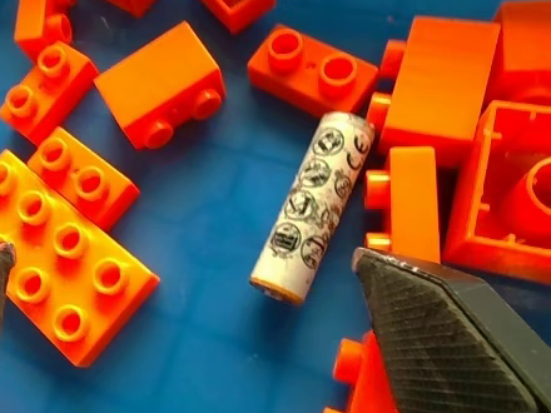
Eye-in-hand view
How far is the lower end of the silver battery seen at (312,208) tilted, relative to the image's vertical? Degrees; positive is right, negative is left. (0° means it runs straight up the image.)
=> -23
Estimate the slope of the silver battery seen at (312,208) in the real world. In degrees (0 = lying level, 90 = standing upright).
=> 2 deg
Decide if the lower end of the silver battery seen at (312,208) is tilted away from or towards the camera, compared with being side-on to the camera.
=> Towards the camera
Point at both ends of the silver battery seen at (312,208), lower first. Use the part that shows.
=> (274,297) and (352,114)
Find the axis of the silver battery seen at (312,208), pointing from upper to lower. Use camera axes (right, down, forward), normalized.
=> x=-0.37, y=0.87, z=-0.33
